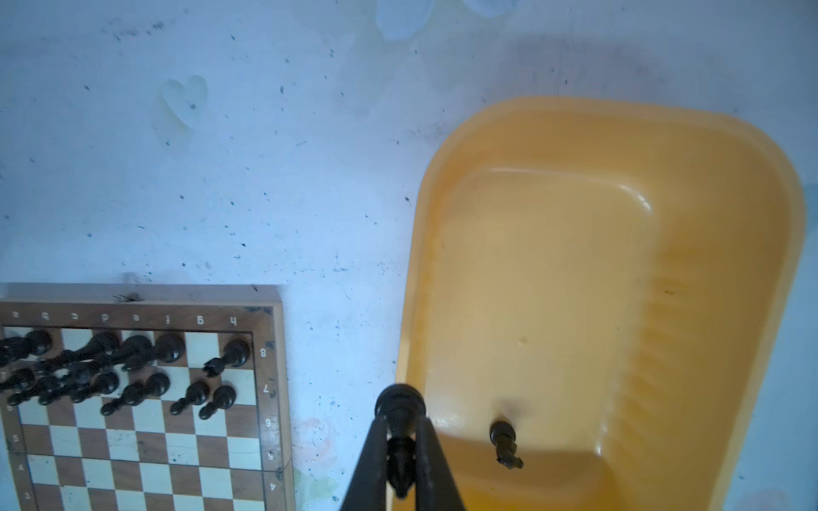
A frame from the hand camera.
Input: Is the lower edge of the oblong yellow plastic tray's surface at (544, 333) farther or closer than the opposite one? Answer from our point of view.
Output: Farther.
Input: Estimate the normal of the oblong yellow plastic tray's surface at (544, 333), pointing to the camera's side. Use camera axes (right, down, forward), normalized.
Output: (-0.07, 0.10, -0.99)
